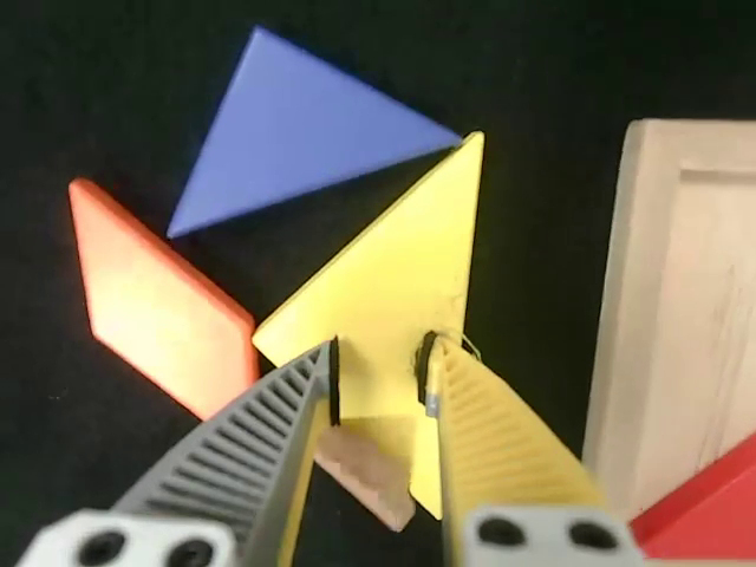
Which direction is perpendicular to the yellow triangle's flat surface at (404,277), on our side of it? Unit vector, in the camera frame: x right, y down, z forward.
x=0.01, y=0.25, z=-0.97
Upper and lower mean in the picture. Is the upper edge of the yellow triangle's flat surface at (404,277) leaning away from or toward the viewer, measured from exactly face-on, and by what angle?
Toward by 14°
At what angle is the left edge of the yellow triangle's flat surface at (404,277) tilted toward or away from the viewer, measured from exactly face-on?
Toward by 4°
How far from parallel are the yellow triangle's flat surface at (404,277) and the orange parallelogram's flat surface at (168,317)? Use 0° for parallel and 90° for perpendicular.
1°
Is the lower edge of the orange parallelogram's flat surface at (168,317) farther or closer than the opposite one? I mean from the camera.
Farther
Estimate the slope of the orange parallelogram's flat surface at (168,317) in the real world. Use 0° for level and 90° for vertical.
2°
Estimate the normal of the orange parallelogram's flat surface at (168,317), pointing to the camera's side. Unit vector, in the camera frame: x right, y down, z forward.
x=0.03, y=0.25, z=-0.97
